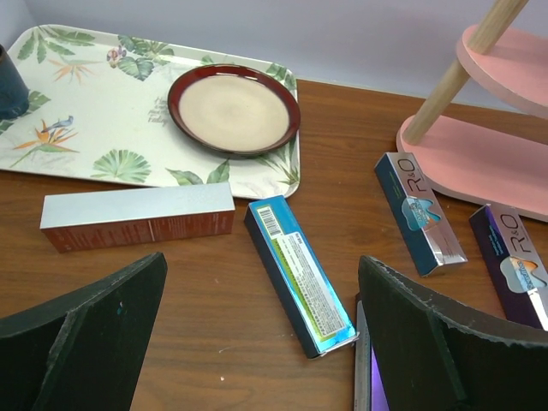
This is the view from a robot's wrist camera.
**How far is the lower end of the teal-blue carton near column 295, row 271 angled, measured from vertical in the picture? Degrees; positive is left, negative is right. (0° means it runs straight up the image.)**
-26

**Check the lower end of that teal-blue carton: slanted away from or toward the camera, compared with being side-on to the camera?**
Toward the camera

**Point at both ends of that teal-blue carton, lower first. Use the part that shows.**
column 334, row 351 and column 259, row 198

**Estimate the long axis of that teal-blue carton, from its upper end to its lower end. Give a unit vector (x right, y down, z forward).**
[0.41, 0.81, -0.43]

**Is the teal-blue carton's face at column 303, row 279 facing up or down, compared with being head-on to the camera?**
Up

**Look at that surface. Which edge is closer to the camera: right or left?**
The left edge

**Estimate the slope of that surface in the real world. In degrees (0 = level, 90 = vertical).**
1°

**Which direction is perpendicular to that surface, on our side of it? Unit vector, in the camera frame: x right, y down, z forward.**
[0.19, -0.54, -0.82]

